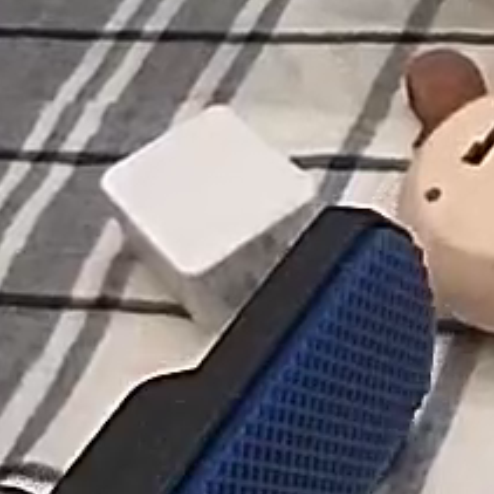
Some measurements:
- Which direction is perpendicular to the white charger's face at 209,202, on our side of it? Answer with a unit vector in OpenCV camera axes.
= [-0.29, -0.69, -0.66]
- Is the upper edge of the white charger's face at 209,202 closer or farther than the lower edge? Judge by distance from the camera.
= farther
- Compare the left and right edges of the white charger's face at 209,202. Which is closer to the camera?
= right
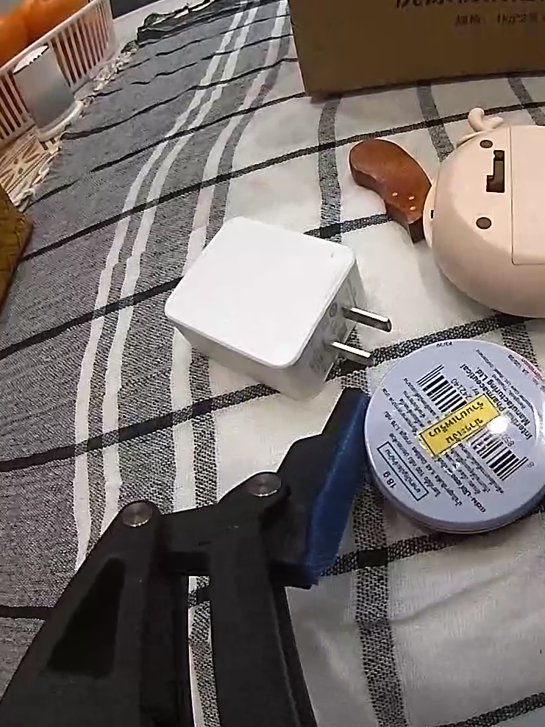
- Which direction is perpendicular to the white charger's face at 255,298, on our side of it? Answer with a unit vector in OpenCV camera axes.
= [-0.34, -0.44, -0.83]
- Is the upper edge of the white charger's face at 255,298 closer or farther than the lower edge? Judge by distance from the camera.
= farther
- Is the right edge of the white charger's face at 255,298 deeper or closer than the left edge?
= closer
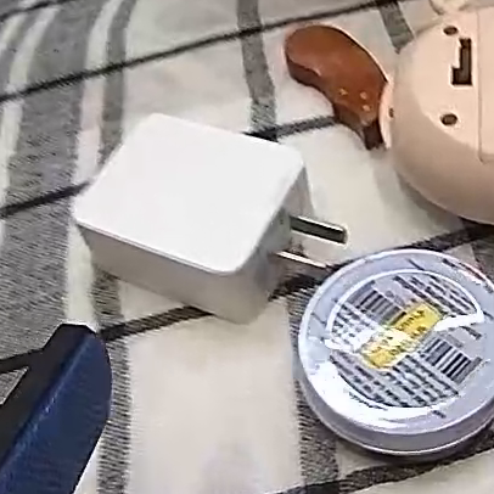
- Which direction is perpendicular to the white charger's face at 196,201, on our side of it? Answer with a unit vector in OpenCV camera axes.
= [-0.17, -0.60, -0.78]
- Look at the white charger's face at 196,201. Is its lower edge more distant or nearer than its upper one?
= nearer
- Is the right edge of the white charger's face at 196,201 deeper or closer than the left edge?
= closer
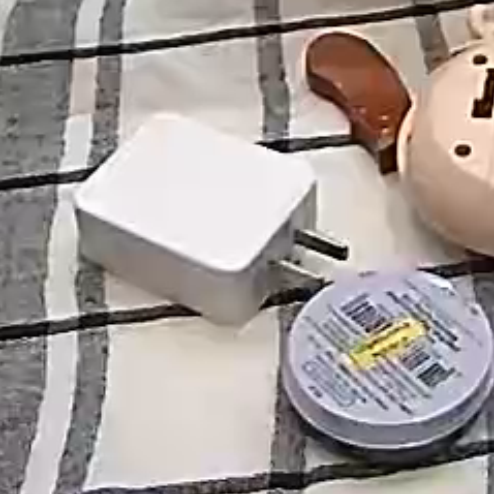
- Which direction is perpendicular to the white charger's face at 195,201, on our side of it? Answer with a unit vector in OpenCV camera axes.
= [-0.04, -0.66, -0.75]
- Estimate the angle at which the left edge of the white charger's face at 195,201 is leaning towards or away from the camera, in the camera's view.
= 5° away
